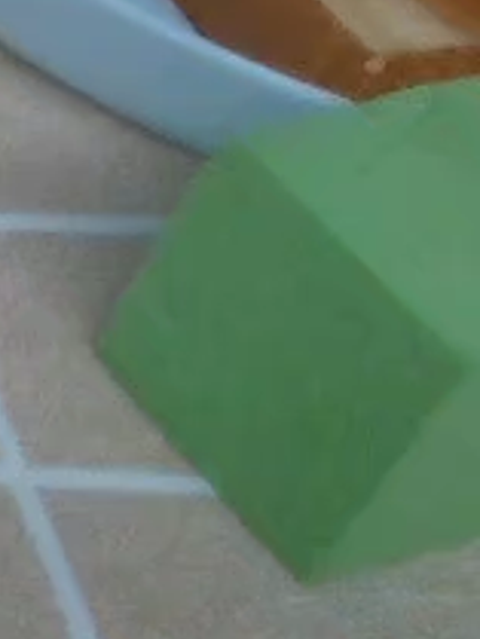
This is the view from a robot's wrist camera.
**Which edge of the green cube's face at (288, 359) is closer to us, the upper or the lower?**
Upper

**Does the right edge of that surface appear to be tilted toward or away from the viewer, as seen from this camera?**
Toward

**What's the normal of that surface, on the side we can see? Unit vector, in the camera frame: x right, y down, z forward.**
x=-0.69, y=0.21, z=-0.69

